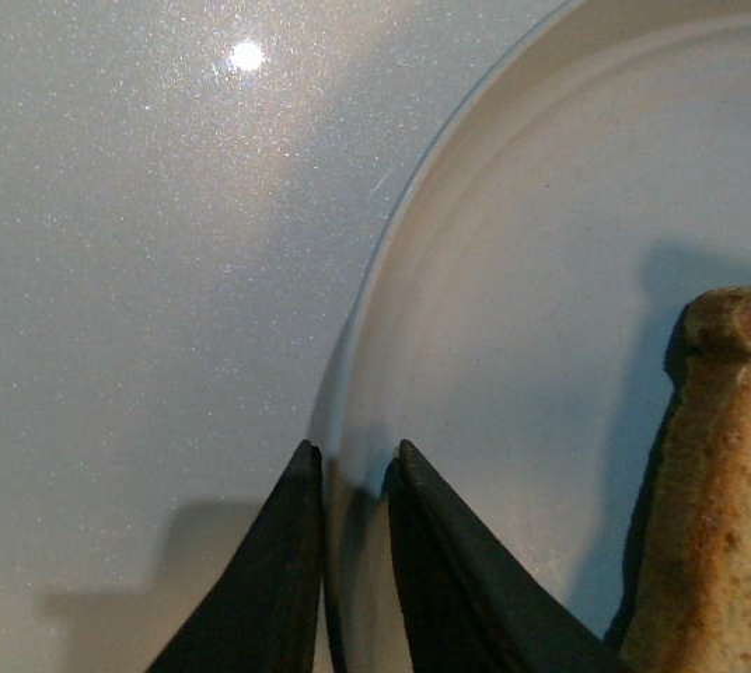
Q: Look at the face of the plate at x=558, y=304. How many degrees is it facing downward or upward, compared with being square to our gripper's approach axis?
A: Up by 32 degrees.
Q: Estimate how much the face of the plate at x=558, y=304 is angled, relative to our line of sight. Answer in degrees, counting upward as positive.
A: 6
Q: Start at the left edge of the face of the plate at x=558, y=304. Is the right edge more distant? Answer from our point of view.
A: Yep.
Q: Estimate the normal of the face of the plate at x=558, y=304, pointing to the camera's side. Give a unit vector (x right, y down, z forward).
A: [0.25, -0.04, -0.97]
